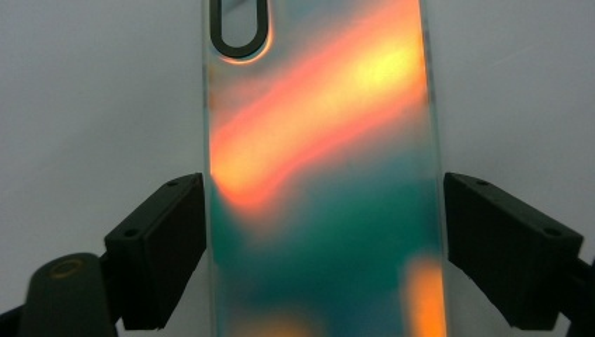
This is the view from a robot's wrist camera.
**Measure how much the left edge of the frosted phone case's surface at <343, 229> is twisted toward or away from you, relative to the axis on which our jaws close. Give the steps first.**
Normal (right, down, forward): x=-0.03, y=-0.03, z=-1.00
Line between the fingertips: x=1.00, y=0.00, z=0.00
Result: 2° away.

